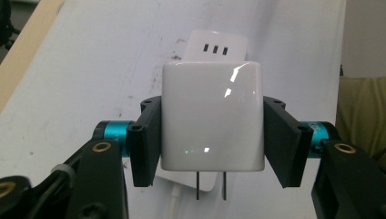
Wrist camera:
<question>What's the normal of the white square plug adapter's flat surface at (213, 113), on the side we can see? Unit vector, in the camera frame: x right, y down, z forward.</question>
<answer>(-0.03, -0.09, -1.00)</answer>
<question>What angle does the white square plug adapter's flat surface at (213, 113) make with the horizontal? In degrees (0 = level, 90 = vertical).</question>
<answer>16 degrees</answer>
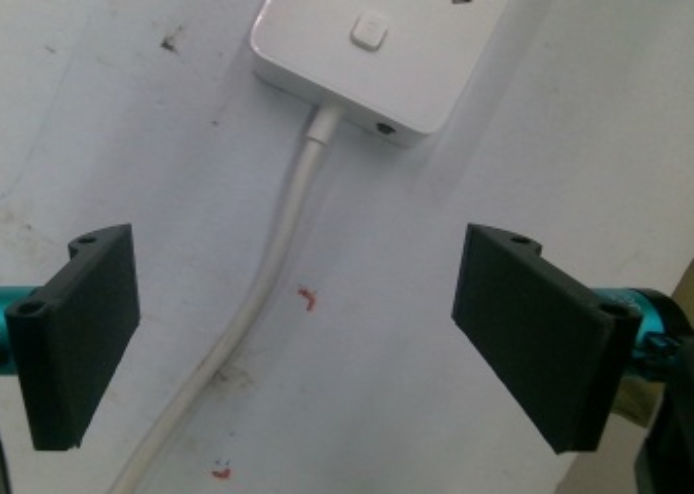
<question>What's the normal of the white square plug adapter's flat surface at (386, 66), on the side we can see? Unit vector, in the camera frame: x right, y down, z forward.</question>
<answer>(0.13, 0.08, -0.99)</answer>
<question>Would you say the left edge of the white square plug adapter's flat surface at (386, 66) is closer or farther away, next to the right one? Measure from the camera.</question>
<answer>closer</answer>
